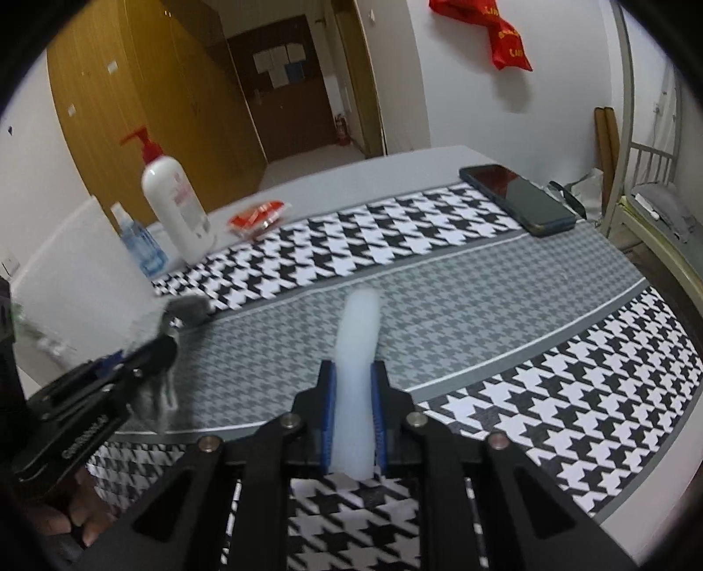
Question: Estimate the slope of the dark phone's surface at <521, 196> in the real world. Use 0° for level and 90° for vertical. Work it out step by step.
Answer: Normal (right, down, forward): [-0.22, -0.69, -0.69]
Up: [-0.20, -0.70, -0.69]
Result: 1 deg

